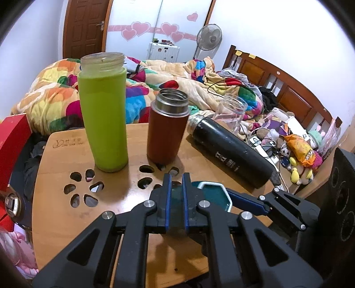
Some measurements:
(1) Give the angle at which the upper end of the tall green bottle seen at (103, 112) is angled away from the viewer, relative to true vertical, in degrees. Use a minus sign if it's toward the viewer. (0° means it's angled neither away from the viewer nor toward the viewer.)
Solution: 1
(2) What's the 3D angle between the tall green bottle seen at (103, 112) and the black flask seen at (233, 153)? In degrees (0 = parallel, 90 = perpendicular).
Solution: 87 degrees
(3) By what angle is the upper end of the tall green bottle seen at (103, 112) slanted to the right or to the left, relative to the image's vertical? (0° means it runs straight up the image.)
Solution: to the left by 7 degrees
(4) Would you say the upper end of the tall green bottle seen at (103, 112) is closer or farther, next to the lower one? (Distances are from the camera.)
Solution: closer
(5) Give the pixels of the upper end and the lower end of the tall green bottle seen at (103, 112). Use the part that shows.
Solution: (101, 52) and (115, 172)
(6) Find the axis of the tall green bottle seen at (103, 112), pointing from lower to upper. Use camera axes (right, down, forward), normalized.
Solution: x=0.19, y=-0.72, z=-0.67
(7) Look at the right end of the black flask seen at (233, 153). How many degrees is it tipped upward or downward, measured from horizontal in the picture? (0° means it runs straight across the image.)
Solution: downward by 38 degrees
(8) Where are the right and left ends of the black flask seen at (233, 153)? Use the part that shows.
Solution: (268, 183) and (196, 125)
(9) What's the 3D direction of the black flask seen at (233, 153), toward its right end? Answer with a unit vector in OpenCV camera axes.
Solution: x=0.71, y=0.60, z=-0.37
